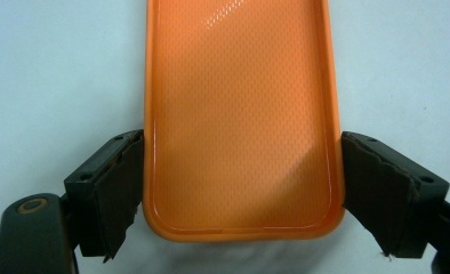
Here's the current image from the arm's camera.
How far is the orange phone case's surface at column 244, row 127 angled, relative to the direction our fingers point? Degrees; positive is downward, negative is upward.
-27
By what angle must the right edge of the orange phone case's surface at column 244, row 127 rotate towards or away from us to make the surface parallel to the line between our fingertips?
turn it away from us by 1 deg
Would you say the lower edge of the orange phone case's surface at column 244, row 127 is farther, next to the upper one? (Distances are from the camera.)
no
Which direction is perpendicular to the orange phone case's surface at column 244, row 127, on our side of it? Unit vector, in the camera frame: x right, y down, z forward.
[0.01, -0.16, -0.99]
